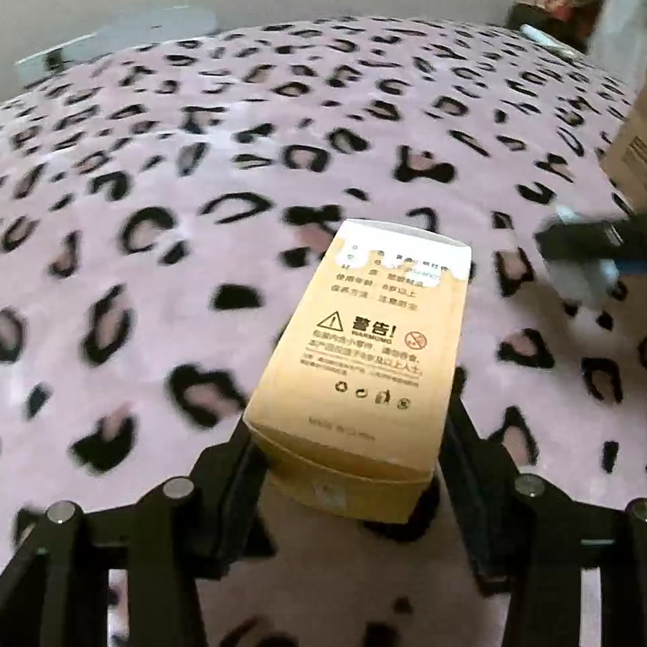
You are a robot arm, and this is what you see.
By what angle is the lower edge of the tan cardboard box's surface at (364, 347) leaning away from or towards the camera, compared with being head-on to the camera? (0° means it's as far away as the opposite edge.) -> Towards by 30°
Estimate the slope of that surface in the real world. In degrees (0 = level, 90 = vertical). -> 4°
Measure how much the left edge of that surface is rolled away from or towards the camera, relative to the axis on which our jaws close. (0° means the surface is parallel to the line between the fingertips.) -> Towards by 4°
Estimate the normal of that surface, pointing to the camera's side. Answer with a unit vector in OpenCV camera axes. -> x=0.03, y=-0.55, z=-0.83
